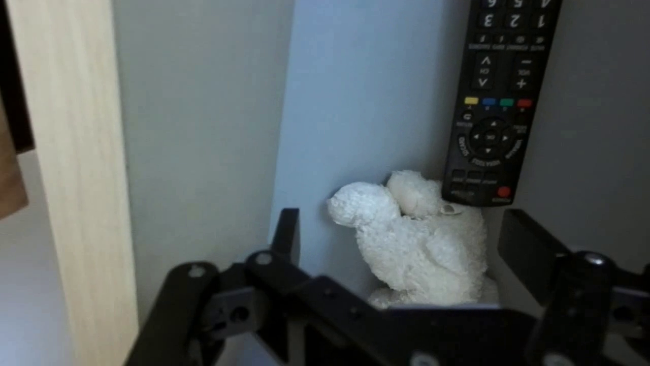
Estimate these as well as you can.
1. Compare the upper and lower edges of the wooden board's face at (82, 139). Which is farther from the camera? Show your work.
Normal (right, down, forward): x=0.03, y=0.49, z=-0.87
Result: The lower edge.
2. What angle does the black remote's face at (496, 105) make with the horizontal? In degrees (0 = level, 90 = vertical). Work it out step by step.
Normal (right, down, forward): x=-0.16, y=0.36, z=-0.92
Up: x=-0.16, y=0.38, z=-0.91
Result: 1°.
